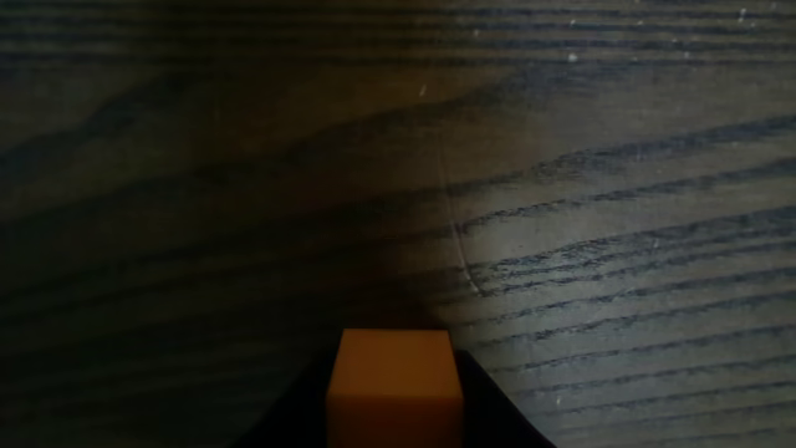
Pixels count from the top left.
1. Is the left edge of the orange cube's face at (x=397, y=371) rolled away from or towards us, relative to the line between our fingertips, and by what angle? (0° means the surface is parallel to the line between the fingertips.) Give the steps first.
Normal (right, down, forward): [0.03, -0.96, -0.29]
Line between the fingertips: [1.00, 0.01, -0.04]
Result: 2 degrees towards
